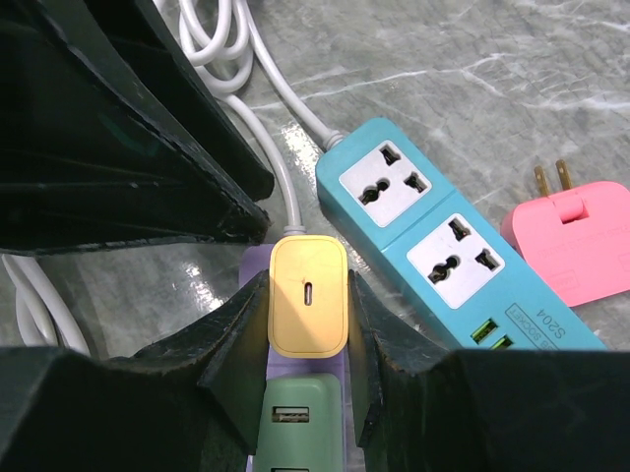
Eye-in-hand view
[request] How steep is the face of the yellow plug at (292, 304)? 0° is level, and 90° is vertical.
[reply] 6°
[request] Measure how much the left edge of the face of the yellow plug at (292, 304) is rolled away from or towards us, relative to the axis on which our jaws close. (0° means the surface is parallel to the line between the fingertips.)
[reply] 2° away from us
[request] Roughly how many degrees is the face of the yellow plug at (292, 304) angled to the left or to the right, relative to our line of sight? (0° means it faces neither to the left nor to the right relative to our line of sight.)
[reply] 7° to the left
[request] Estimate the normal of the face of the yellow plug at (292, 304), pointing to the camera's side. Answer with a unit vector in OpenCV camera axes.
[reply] x=-0.06, y=-0.30, z=-0.95
